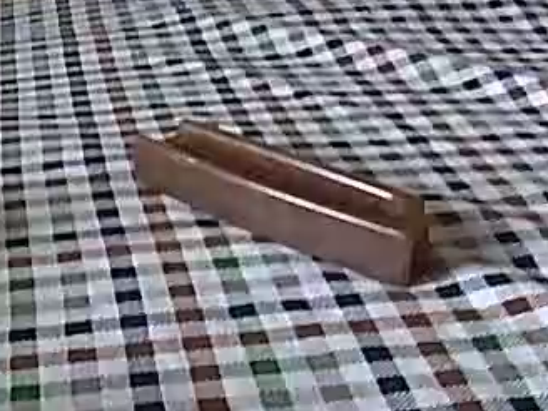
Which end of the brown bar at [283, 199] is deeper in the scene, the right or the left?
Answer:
Left
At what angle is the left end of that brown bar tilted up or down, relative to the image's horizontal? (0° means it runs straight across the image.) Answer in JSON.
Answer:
{"direction": "up", "degrees": 21}
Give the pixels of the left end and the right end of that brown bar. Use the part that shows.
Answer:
[129, 143] and [434, 259]
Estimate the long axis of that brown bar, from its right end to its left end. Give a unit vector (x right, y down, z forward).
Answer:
[-0.75, -0.28, 0.59]
